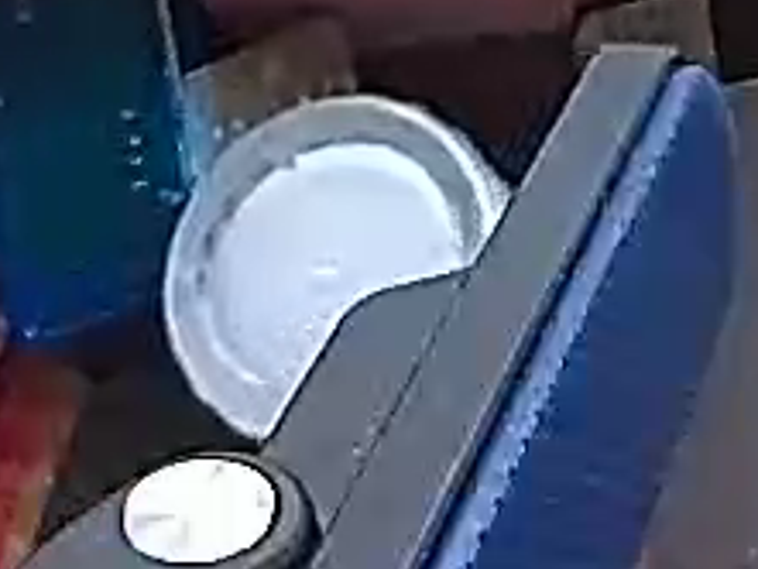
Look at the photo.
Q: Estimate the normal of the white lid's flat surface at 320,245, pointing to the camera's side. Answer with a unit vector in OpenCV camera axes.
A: [-0.45, -0.37, -0.82]
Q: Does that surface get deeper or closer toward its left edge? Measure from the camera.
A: deeper
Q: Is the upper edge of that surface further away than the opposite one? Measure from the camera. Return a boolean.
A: true
